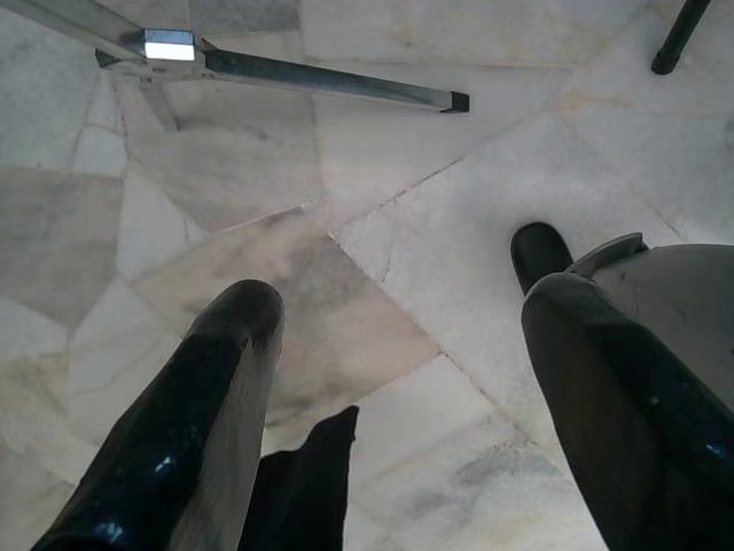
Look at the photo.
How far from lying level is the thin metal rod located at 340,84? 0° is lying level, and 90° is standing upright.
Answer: 55°
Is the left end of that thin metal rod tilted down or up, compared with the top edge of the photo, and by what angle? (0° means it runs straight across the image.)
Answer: 9° up
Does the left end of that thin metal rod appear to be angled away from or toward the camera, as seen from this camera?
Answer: toward
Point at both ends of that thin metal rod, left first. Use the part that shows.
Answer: 204,63 and 469,104
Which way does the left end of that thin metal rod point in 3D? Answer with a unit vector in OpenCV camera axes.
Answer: (-0.73, 0.16, -0.66)
